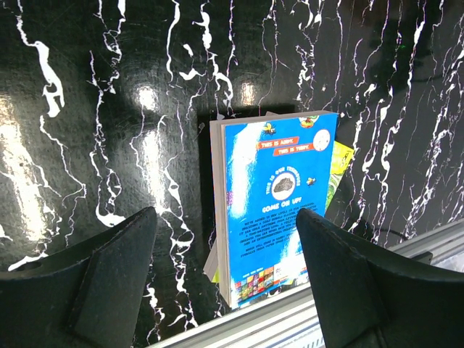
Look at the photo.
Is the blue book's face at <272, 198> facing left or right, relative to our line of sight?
Right.
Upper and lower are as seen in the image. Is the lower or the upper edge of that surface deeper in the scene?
The lower edge.
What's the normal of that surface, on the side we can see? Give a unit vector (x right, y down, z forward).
x=0.47, y=0.31, z=-0.83
